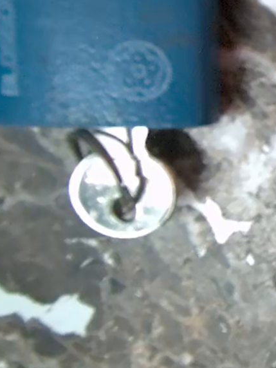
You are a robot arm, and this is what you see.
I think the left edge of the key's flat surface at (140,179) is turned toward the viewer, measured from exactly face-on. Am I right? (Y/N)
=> N
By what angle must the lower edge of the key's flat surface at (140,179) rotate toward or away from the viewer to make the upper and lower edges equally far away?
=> turn it toward the viewer by 18°
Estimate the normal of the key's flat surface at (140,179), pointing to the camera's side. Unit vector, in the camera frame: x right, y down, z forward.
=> (-0.43, 0.28, -0.86)
